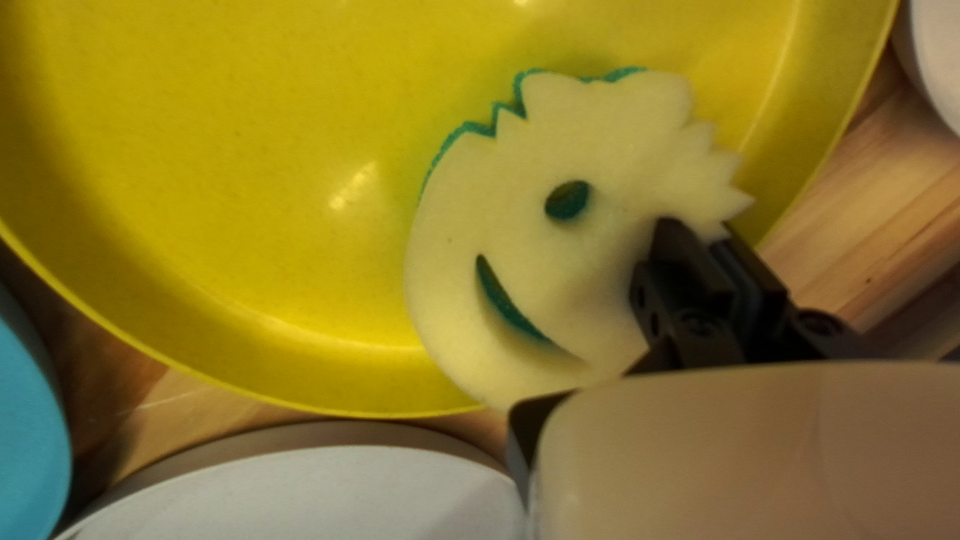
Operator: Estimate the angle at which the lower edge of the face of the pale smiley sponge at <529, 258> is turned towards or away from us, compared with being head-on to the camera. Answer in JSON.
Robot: {"direction": "away", "degrees": 20}
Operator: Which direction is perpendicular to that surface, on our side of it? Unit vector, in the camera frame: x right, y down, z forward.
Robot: [0.02, 0.36, -0.93]
